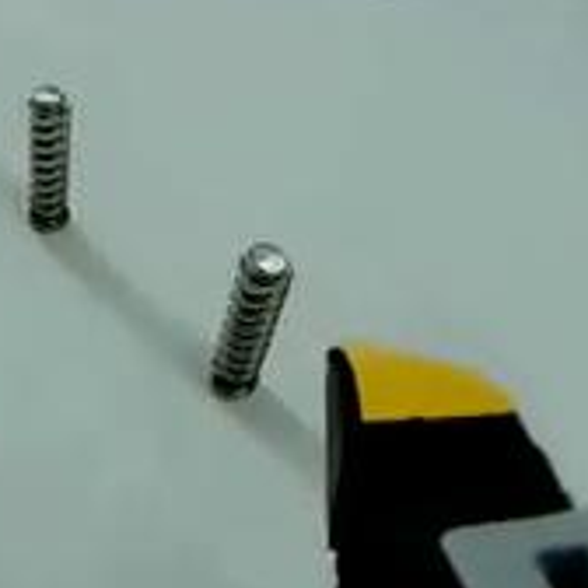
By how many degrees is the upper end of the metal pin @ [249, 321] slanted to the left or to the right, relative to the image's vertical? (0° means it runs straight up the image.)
17 deg to the right
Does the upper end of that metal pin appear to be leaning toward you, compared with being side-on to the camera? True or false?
true
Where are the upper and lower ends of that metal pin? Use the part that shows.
[272, 246] and [225, 396]
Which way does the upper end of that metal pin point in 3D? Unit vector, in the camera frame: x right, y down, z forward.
(0.22, -0.67, -0.71)
